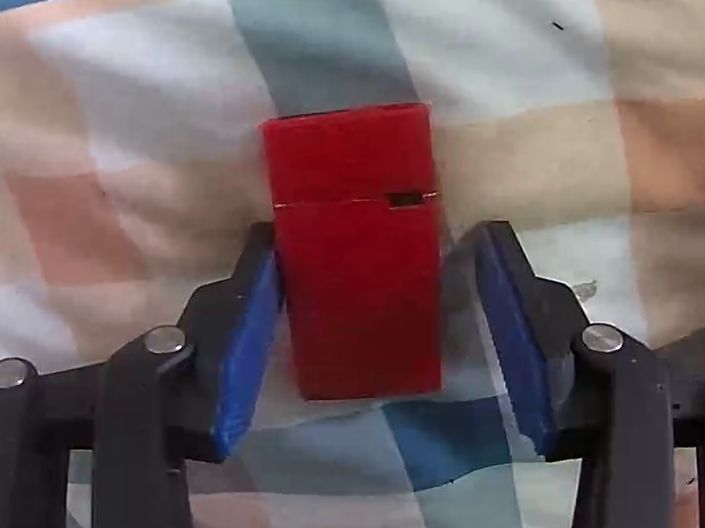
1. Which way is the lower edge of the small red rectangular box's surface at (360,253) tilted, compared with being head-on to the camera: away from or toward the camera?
Away.
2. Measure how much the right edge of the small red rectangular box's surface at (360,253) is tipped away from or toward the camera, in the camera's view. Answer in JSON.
{"direction": "toward", "degrees": 1}
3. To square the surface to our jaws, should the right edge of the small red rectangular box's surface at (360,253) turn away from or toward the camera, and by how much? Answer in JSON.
{"turn": "none", "degrees": 0}
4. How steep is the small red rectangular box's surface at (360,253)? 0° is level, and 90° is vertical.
4 degrees.
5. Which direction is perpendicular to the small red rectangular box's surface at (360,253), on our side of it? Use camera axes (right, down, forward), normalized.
x=-0.03, y=0.43, z=-0.90
